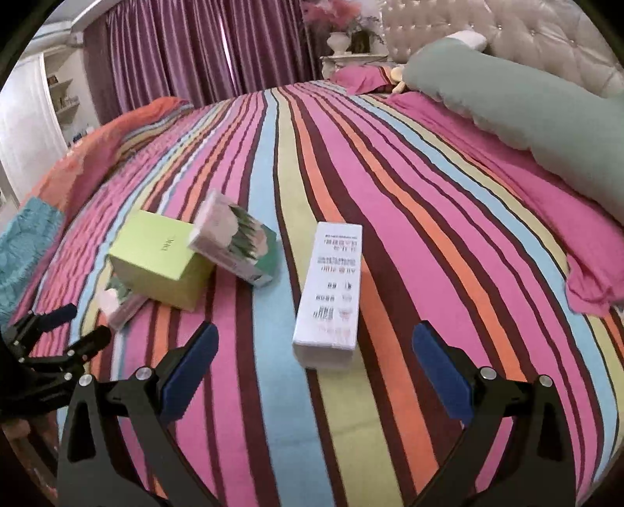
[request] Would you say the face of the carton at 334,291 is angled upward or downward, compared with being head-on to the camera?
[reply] up
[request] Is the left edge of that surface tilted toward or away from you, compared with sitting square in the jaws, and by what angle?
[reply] 6° away
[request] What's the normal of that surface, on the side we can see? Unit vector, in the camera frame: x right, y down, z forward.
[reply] [-0.12, -0.66, -0.74]
